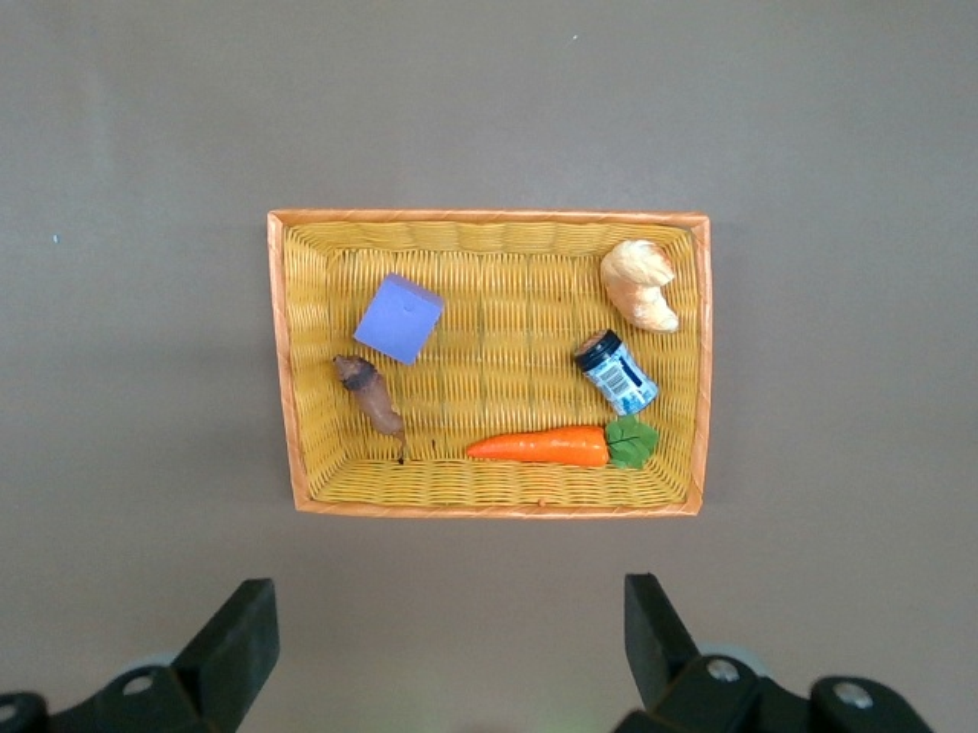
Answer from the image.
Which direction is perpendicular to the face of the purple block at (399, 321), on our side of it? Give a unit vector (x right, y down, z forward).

x=-0.01, y=0.19, z=-0.98

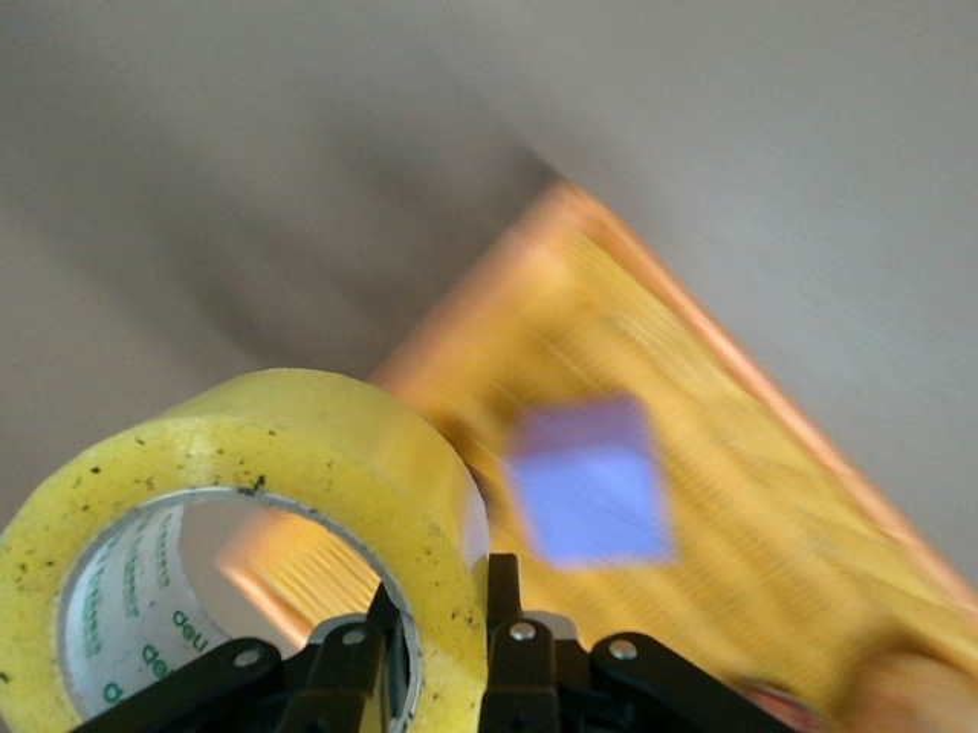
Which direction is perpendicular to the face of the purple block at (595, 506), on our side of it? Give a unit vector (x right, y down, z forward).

x=-0.21, y=0.30, z=-0.93

